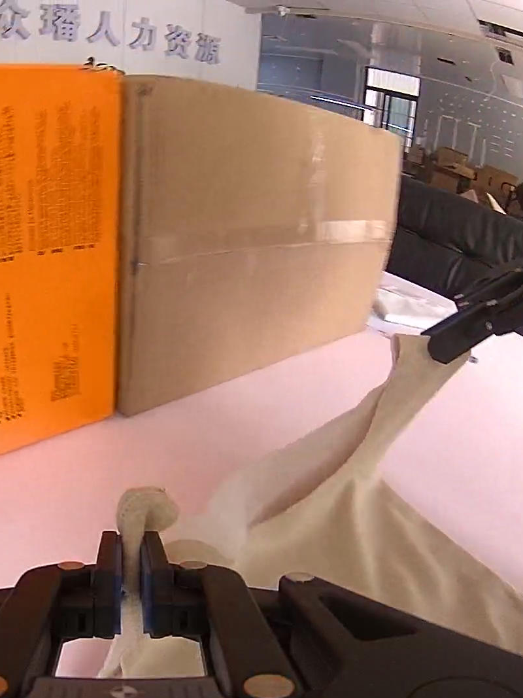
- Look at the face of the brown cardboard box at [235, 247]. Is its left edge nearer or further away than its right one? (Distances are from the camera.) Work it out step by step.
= Normal (right, down, forward): [0.73, 0.41, -0.55]
Result: Nearer
